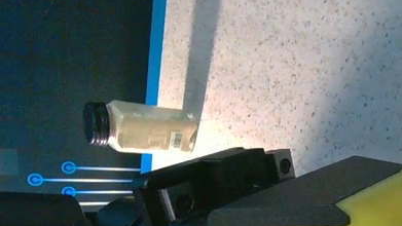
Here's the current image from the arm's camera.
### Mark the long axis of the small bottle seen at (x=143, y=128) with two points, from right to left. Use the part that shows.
(x=197, y=135) and (x=83, y=120)

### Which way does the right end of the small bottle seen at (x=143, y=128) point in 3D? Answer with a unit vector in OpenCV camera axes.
(0.91, 0.12, 0.40)

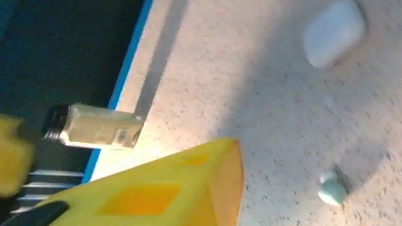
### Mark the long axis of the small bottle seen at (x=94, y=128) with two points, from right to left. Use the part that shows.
(x=140, y=134) and (x=44, y=120)

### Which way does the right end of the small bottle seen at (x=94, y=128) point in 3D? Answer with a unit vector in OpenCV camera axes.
(0.87, 0.20, 0.46)

